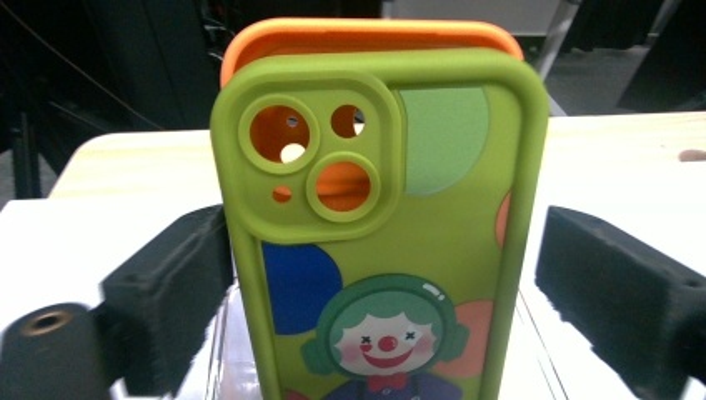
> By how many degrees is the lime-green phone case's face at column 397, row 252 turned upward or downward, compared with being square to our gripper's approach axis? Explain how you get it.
Normal (right, down, forward): (0.07, 0.36, -0.93)
Fingers: (0.00, -0.30, 0.95)
Result: 4 degrees downward
